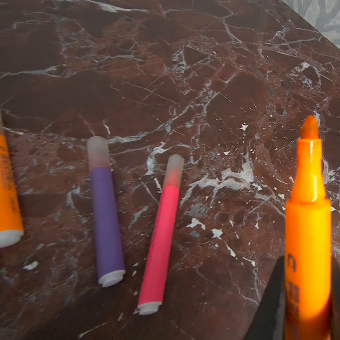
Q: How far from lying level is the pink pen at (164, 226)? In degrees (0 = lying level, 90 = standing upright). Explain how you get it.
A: Ends: upper (176, 154); lower (148, 314)
Axis, lower to upper (right, down, forward): (0.12, -0.84, 0.53)
Up: (-0.08, -0.53, -0.84)
Result: 0 degrees
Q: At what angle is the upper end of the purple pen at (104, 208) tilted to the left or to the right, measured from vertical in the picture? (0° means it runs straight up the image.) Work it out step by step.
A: Ends: upper (97, 136); lower (111, 285)
Result: 5 degrees left
